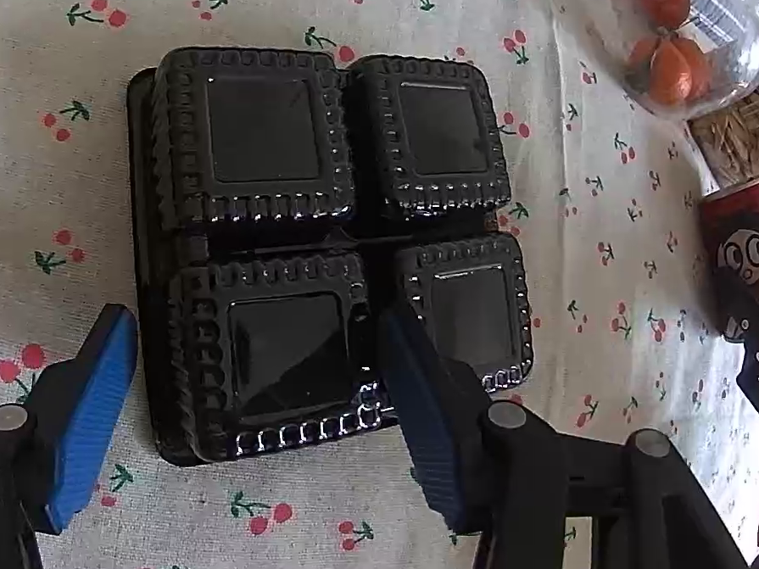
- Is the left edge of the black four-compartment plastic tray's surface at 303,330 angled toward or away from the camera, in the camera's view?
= toward
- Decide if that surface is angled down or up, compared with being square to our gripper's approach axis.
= up
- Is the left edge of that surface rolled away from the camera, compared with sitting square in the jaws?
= no
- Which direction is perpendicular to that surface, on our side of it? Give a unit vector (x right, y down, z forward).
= x=0.45, y=-0.05, z=-0.89
